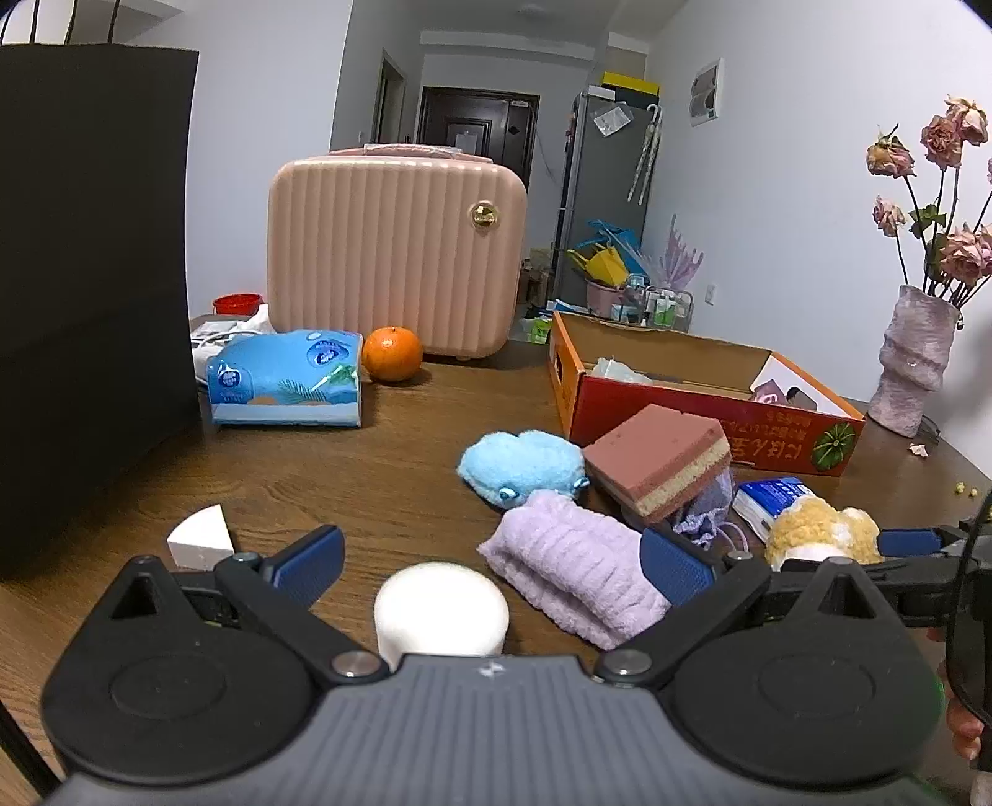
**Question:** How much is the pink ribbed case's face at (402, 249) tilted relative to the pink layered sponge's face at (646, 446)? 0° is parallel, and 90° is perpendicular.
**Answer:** 78 deg

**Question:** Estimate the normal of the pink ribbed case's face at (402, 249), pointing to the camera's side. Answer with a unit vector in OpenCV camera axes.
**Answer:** (0.01, 0.42, -0.91)

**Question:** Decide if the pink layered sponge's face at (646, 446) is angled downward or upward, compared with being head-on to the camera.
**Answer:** upward

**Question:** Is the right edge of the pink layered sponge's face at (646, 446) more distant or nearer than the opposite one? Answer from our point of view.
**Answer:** nearer

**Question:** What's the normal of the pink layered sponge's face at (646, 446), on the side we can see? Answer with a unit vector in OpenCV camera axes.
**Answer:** (-0.55, -0.82, -0.16)

